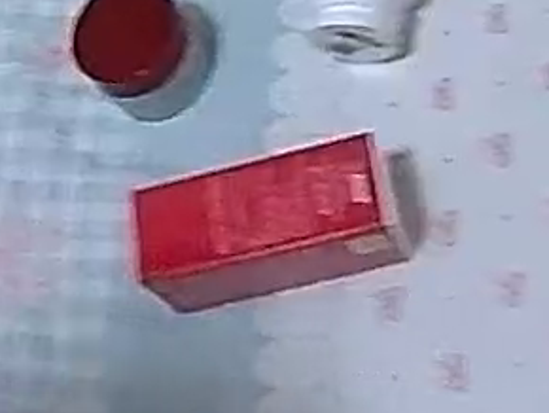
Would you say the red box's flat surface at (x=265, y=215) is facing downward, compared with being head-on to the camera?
No.
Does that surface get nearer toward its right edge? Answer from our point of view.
Yes.
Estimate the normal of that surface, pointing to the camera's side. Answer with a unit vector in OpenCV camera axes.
x=-0.30, y=-0.31, z=-0.90
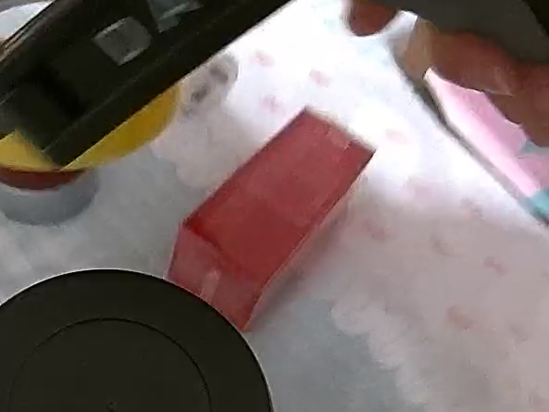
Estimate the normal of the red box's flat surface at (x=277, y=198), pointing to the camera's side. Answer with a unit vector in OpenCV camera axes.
x=0.30, y=-0.60, z=-0.74
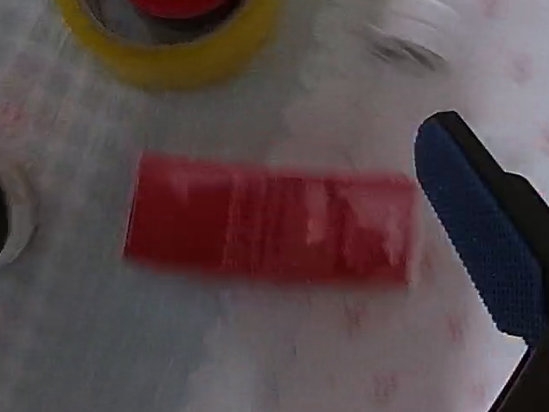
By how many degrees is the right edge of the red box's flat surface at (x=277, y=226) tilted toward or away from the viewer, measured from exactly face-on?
2° away.
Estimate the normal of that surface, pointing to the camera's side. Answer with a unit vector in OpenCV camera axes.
x=0.03, y=0.04, z=-1.00
